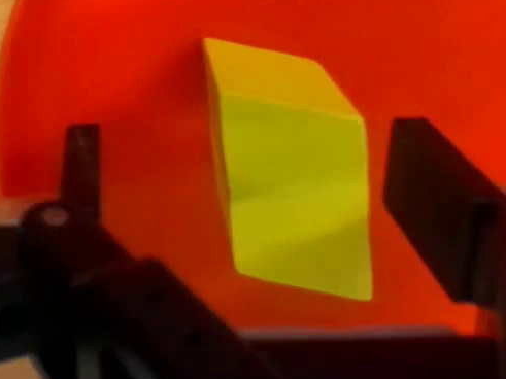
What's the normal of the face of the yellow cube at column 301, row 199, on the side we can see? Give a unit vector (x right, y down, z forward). [0.02, 0.20, -0.98]
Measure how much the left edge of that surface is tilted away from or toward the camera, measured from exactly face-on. Toward by 5 deg
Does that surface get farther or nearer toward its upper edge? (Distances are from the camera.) Nearer
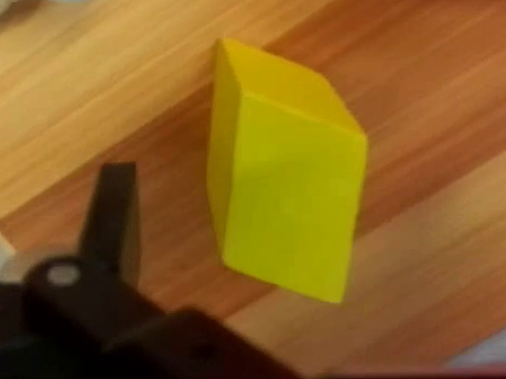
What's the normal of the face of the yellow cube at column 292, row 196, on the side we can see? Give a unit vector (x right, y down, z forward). [0.06, 0.38, -0.92]
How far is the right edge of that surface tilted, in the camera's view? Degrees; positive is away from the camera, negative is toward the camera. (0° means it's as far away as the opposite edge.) 6
